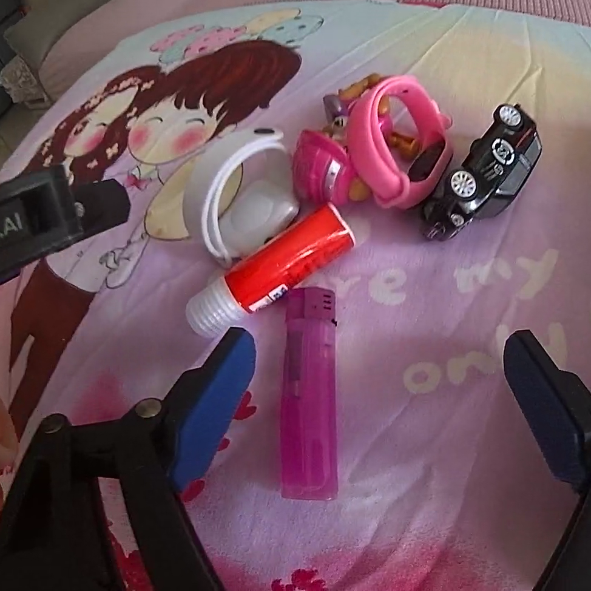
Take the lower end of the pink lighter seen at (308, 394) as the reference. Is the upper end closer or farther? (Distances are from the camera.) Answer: Farther.
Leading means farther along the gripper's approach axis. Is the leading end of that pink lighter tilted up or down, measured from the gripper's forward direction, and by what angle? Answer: 41 degrees up.
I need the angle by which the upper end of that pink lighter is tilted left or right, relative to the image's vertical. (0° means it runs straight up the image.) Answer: 1 degree right.
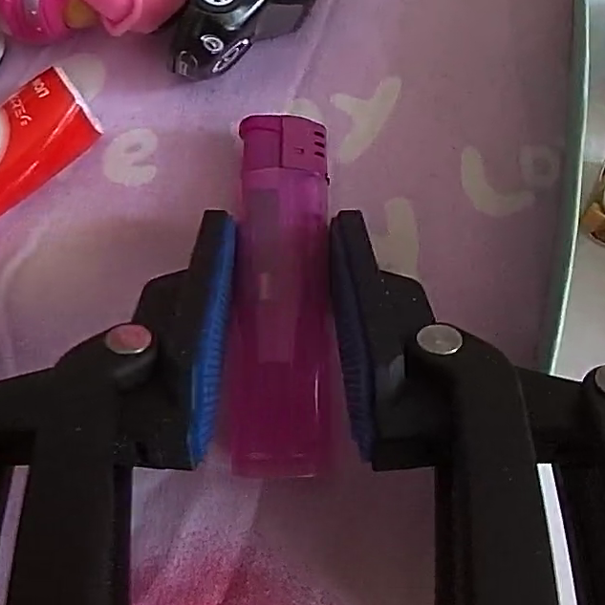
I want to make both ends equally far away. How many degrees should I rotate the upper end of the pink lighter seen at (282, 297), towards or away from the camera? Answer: Turn it 8 degrees towards the camera.
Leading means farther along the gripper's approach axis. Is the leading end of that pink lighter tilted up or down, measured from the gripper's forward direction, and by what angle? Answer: 47 degrees up.
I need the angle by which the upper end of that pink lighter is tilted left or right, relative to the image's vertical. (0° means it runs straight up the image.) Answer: 1 degree right.
